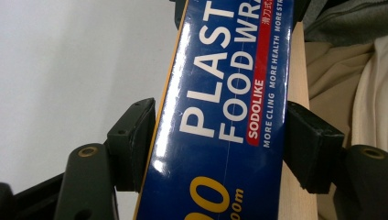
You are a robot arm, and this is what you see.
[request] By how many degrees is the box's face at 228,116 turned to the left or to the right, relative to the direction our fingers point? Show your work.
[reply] Normal (right, down, forward): [-0.03, -0.24, -0.97]
Fingers: [0.00, -0.30, 0.95]
Result: 2 degrees to the left
